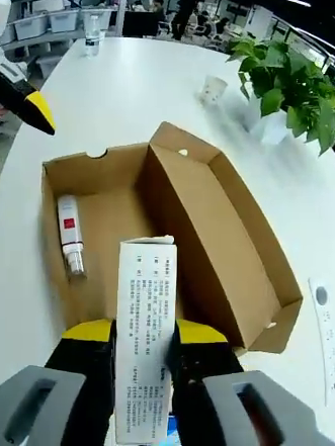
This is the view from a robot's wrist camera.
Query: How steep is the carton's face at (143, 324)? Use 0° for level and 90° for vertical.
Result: 14°.
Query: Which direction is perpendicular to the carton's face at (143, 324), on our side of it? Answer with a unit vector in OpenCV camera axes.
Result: [0.16, -0.29, -0.95]
